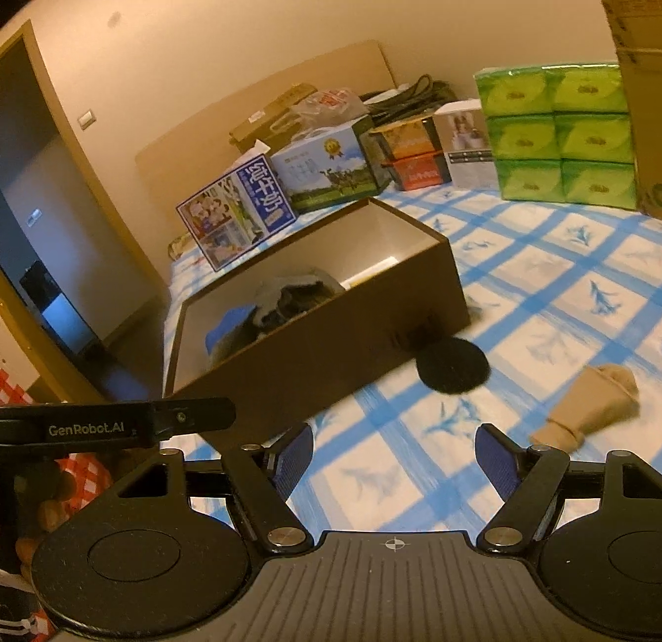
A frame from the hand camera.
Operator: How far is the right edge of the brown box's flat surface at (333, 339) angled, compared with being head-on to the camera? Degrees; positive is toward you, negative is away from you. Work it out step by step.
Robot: Normal (right, down, forward): (0.24, 0.46, -0.86)
Result: -17
